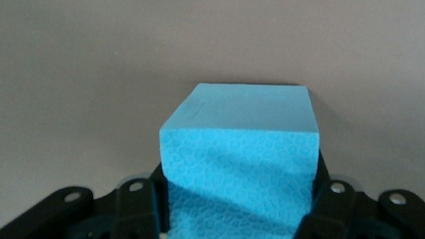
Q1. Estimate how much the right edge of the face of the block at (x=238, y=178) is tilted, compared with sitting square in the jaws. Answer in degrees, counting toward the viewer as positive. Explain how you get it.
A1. Normal (right, down, forward): x=-0.17, y=0.37, z=-0.91
Line between the fingertips: x=0.99, y=0.01, z=-0.16
Result: 1

